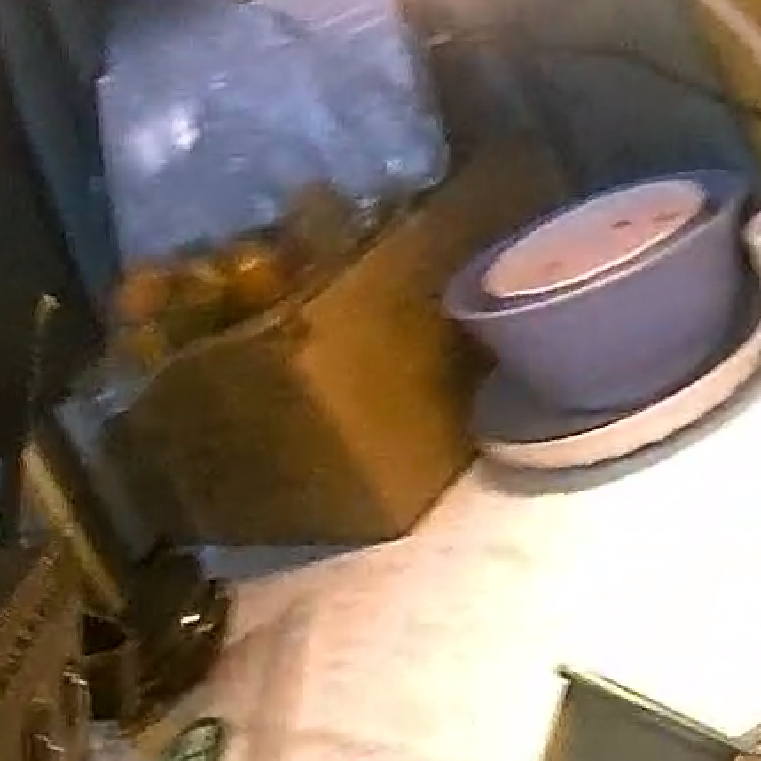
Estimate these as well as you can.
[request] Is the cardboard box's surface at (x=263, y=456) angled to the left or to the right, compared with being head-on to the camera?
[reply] Left.
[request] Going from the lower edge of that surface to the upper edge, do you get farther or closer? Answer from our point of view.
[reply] Closer.
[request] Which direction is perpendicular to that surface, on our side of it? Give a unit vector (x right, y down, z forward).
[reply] [-0.53, 0.59, -0.61]
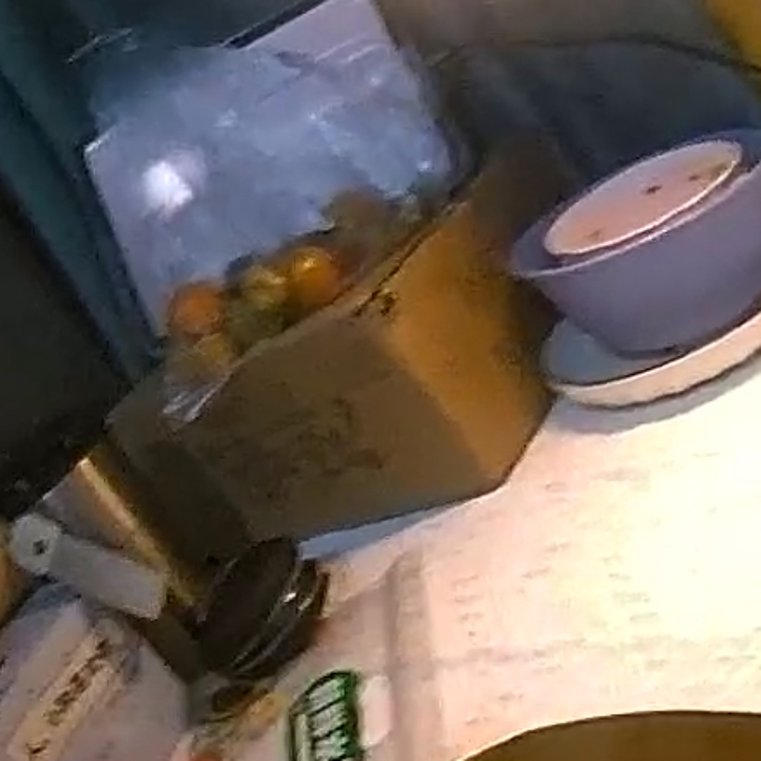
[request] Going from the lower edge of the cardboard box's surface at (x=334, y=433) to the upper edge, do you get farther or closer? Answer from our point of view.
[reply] Closer.
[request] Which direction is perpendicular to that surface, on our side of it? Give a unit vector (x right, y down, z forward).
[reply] [-0.38, 0.60, -0.70]
